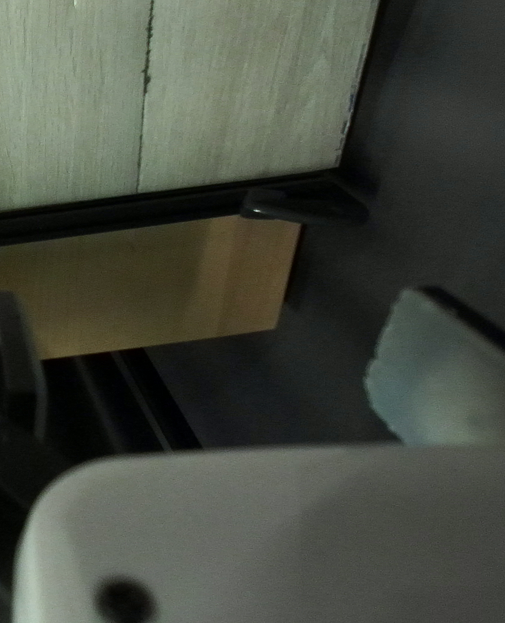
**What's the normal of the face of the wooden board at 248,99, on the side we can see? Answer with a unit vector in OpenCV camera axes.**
x=0.44, y=0.56, z=-0.71

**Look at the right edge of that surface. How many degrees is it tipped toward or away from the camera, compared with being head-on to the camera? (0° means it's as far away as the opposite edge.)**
28 deg away

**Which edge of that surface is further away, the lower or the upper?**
lower

